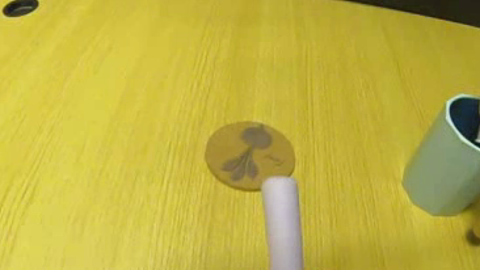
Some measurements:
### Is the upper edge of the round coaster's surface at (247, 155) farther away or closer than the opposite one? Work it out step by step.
Normal (right, down, forward): [0.10, -0.70, -0.70]
Result: Farther away

